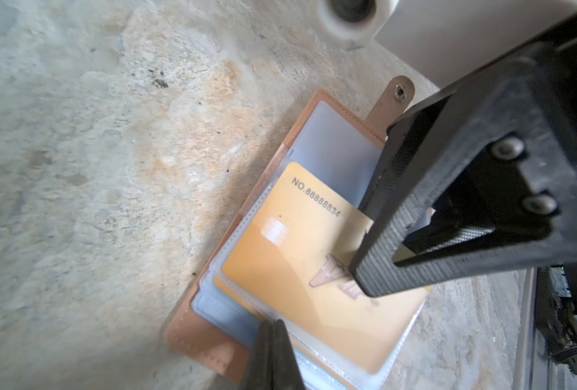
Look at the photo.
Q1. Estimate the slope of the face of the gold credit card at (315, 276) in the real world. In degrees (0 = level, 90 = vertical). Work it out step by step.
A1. Normal (right, down, forward): [0.15, -0.09, -0.99]
Up: [0.53, -0.32, -0.79]
Result: 28 degrees

